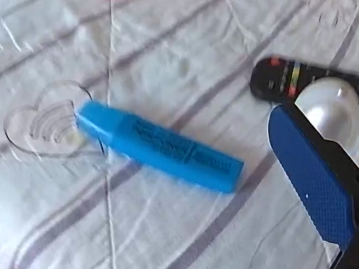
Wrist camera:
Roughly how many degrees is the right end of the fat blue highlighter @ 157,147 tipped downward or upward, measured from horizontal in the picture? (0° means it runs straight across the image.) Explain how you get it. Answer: Ends: right 238,179; left 77,110
Result: down by 23°
